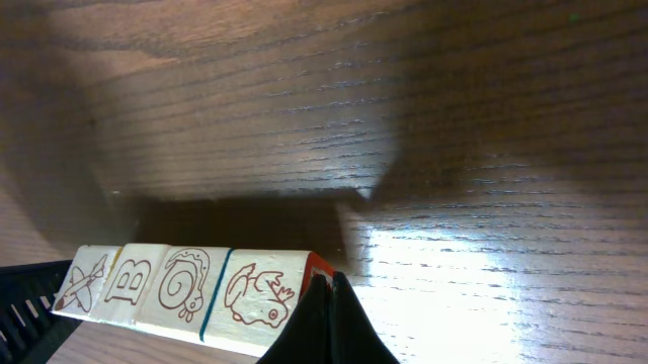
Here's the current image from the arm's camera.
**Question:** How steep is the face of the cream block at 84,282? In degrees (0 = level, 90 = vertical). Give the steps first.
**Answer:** Normal (right, down, forward): (-0.44, -0.41, -0.80)
Up: (-0.37, 0.29, -0.88)
Result: 41°

